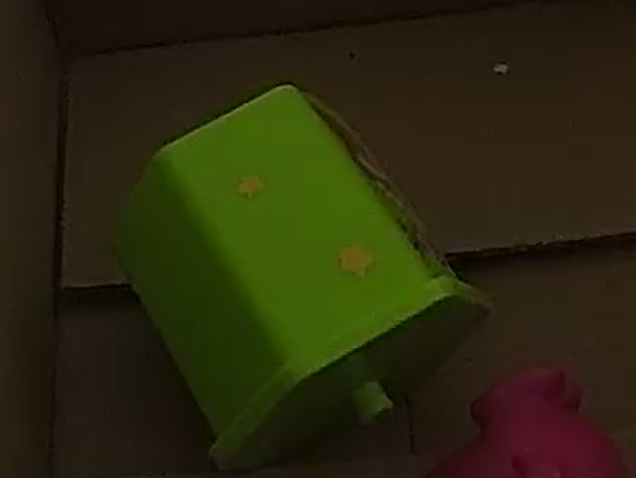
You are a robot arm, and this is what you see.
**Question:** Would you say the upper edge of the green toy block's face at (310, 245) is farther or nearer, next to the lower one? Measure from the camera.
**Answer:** Farther.

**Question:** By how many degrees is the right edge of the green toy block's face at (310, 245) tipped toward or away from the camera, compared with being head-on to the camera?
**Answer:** 3 degrees away.

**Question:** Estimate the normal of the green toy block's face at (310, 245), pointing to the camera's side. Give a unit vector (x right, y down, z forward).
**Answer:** [0.04, -0.49, -0.87]

